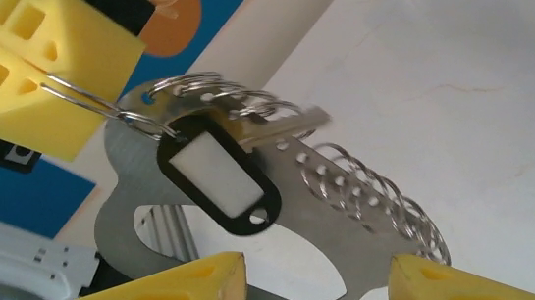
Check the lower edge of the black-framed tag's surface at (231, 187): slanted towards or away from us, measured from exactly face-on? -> away from us
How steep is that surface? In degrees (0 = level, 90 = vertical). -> 78°
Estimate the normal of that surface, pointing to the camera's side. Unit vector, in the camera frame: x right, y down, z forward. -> (0.23, 0.20, -0.95)
